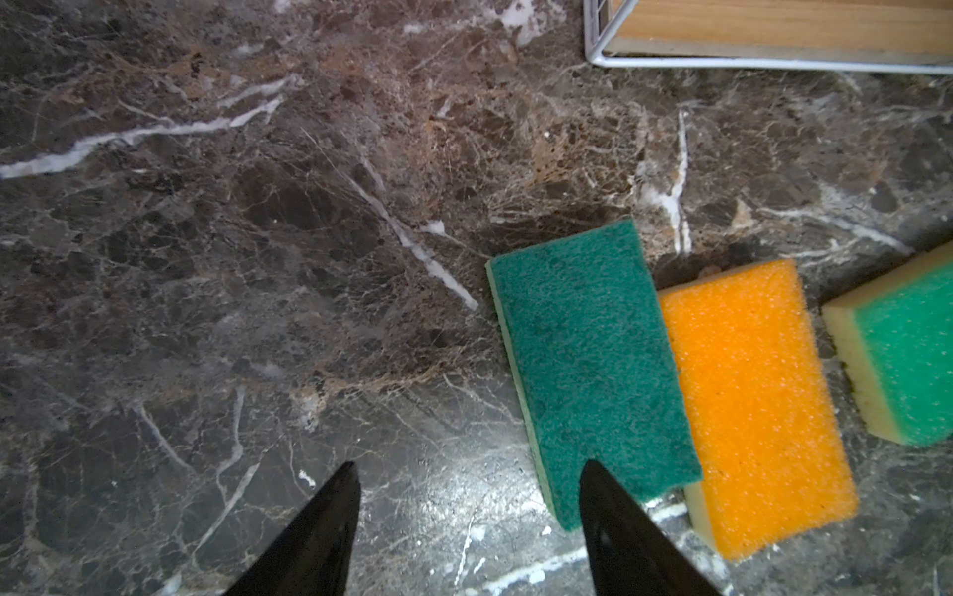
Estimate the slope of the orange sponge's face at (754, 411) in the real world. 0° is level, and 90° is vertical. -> 0°
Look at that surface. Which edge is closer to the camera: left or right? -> The left edge
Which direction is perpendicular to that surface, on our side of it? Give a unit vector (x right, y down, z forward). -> x=0.11, y=-0.01, z=-0.99
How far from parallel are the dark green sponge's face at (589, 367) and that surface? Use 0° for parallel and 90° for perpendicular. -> 1°
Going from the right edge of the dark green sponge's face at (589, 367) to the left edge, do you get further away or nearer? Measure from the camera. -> Nearer
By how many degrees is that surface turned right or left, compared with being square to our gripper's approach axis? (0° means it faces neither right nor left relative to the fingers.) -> 5° right
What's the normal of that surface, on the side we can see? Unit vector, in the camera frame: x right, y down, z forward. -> x=0.11, y=-0.02, z=-0.99
